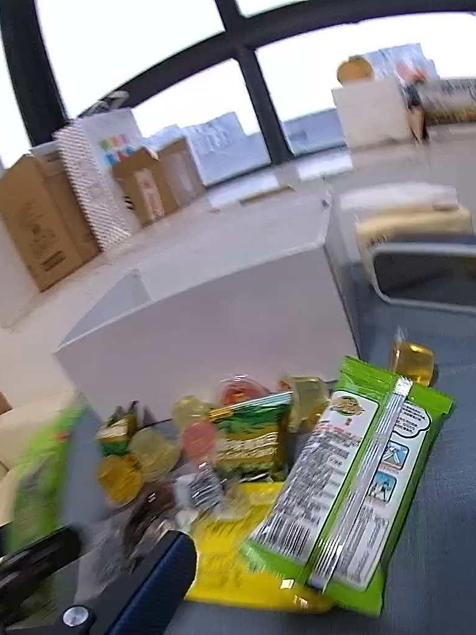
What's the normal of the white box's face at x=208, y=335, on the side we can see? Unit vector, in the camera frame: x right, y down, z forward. x=-0.20, y=0.49, z=-0.85
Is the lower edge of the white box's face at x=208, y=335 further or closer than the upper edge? Further.
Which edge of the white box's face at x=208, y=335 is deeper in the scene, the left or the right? Left.
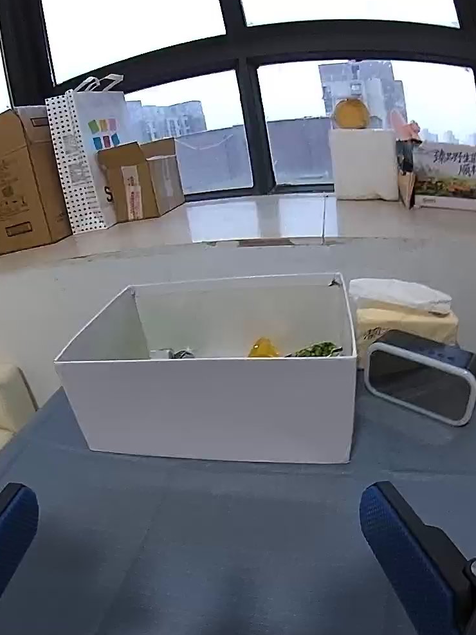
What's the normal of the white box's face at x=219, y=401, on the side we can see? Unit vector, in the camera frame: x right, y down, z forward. x=-0.15, y=0.44, z=-0.89
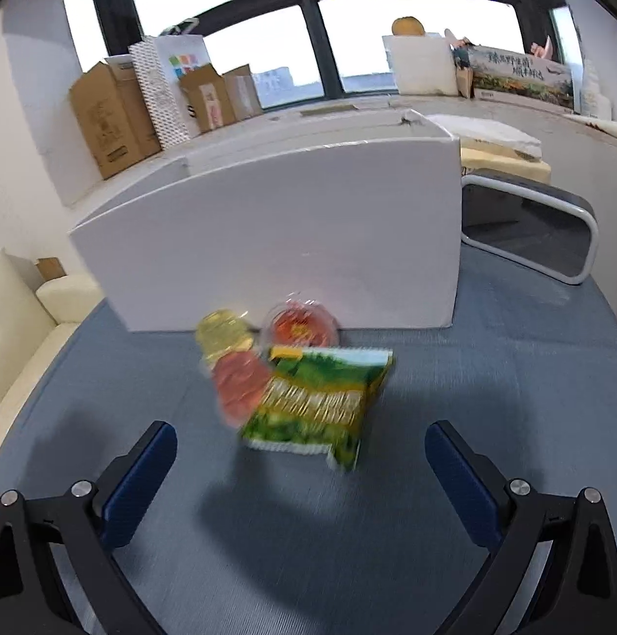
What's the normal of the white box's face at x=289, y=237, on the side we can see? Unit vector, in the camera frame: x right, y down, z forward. x=-0.19, y=0.69, z=-0.70
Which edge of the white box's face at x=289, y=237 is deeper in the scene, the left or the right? Left.
